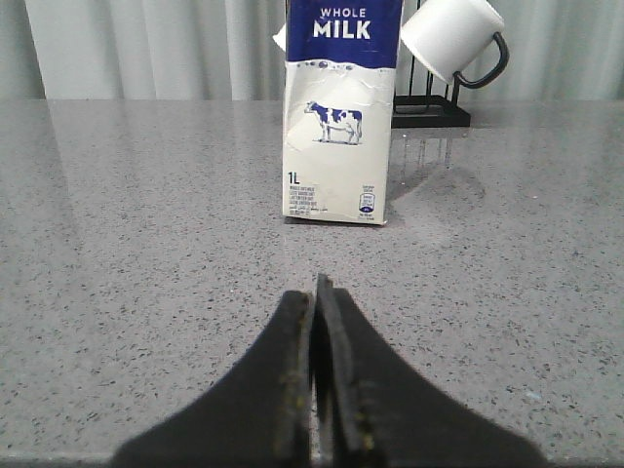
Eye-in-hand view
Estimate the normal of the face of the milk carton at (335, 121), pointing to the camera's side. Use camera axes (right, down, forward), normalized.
[-0.15, 0.45, -0.88]

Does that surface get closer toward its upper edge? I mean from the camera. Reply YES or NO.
YES

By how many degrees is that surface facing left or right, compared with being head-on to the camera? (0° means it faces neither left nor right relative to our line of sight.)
6° left

